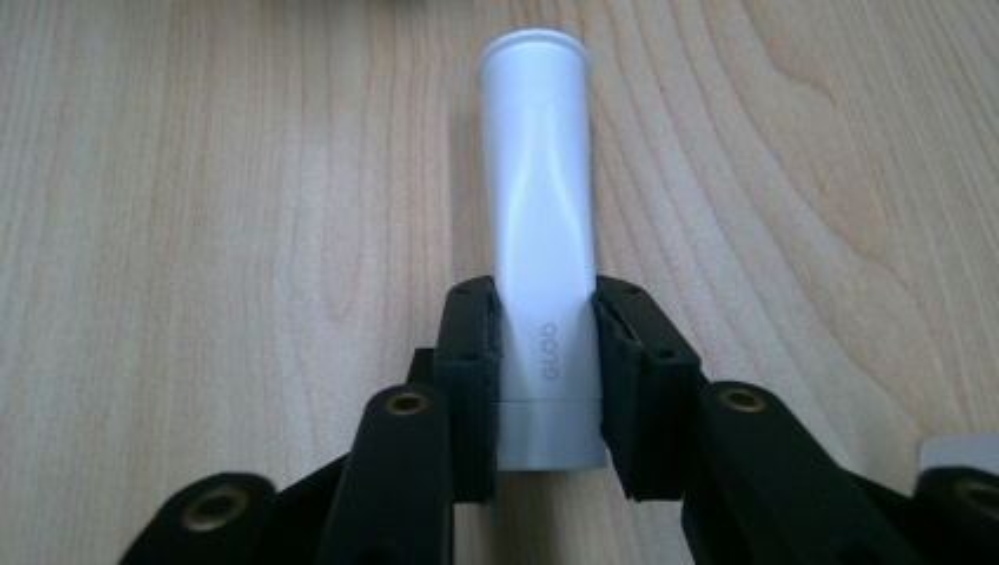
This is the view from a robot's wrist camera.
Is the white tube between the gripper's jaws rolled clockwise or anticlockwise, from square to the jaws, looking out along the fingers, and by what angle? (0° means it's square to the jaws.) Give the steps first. Ends: upper <535, 30>; lower <554, 468>
Axis, lower to upper (right, down, forward): [-0.03, -0.99, 0.15]
Fingers: [-0.01, -0.31, 0.95]
Result: 2 degrees anticlockwise
